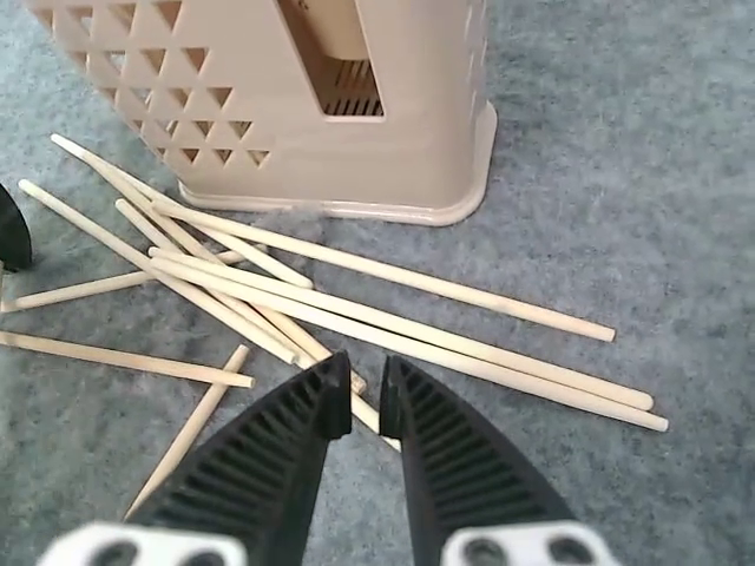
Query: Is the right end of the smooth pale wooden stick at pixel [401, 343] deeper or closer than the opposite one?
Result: Closer
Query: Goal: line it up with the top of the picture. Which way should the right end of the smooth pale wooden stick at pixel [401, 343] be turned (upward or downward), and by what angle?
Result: Turn it 18° up
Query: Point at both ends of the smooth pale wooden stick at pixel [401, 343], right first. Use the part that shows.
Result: [666, 429] and [150, 263]
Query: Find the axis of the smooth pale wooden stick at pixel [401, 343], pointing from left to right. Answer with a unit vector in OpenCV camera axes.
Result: (0.91, 0.26, -0.33)
